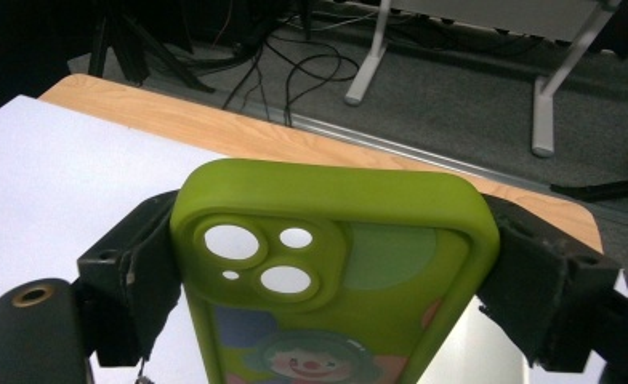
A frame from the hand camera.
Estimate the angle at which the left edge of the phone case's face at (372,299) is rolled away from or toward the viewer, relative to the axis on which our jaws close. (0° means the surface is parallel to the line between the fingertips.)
3° away from the viewer.
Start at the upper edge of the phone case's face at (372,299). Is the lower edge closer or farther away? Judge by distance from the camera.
Farther away.
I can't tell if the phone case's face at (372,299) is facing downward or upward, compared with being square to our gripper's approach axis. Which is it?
Downward.
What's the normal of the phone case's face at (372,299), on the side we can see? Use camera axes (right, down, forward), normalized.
[0.02, 0.59, -0.81]
